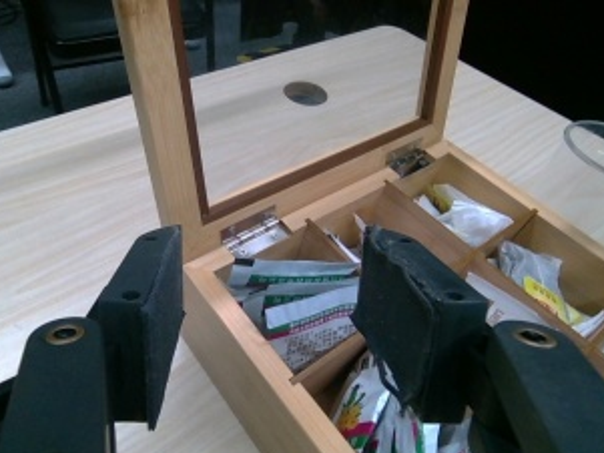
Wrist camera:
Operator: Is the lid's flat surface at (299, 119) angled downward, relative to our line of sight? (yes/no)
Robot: Yes.
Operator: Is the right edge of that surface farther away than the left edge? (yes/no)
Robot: Yes.
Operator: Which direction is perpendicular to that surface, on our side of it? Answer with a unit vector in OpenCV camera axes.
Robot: (0.67, 0.30, -0.68)
